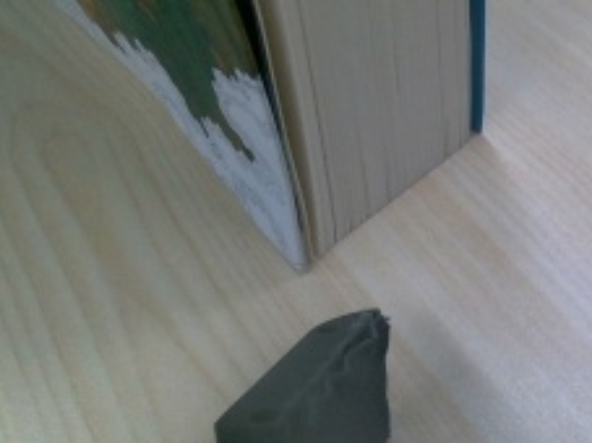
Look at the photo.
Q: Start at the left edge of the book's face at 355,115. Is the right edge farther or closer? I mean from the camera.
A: farther
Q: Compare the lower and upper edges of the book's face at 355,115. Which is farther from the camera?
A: the lower edge
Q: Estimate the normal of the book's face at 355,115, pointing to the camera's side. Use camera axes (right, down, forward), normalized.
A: (0.54, 0.48, -0.69)
